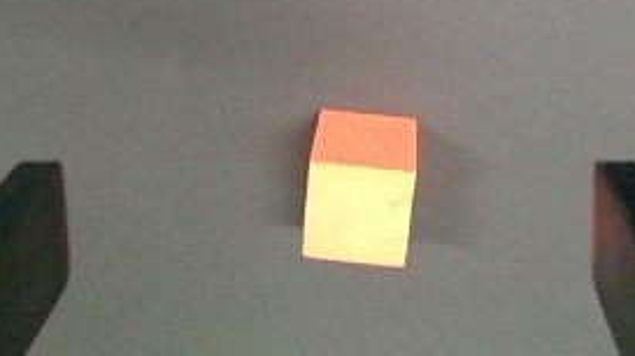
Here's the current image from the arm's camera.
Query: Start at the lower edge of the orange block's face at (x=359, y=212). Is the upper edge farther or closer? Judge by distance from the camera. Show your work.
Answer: Normal (right, down, forward): x=-0.07, y=0.51, z=-0.86
Result: Closer
